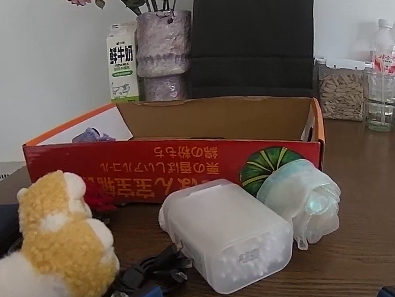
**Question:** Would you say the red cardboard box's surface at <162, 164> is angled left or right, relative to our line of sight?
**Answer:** Left.

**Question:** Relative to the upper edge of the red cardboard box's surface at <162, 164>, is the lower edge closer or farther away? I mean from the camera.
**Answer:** Farther away.

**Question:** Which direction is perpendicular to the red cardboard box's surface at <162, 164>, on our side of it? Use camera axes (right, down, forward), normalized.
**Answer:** x=-0.29, y=0.36, z=-0.89

